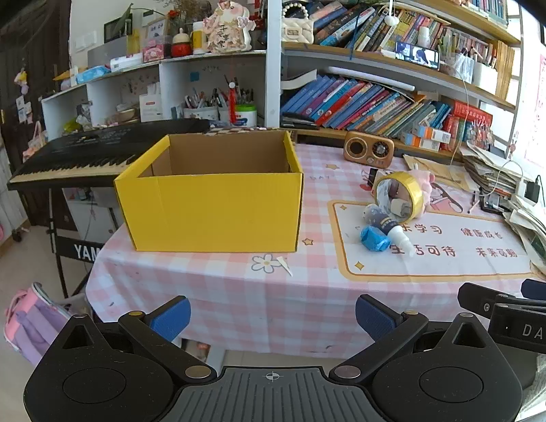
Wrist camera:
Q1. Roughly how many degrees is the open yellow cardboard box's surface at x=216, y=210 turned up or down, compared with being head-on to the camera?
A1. 32° down

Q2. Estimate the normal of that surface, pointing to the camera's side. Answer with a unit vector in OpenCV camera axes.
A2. x=0.03, y=0.53, z=-0.85

